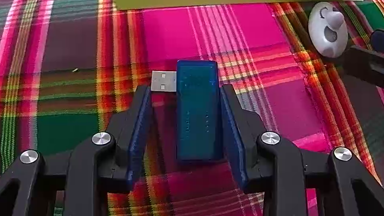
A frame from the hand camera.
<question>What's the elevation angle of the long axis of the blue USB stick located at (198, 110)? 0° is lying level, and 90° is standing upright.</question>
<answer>7 degrees</answer>
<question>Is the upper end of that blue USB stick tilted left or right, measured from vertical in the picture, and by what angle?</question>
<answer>1 degree left</answer>
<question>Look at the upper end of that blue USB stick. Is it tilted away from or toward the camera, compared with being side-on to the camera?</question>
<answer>away</answer>
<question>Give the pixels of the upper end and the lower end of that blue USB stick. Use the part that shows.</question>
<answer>(197, 59) and (199, 161)</answer>
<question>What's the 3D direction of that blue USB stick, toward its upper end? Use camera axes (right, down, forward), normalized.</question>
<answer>[-0.02, -0.98, 0.22]</answer>
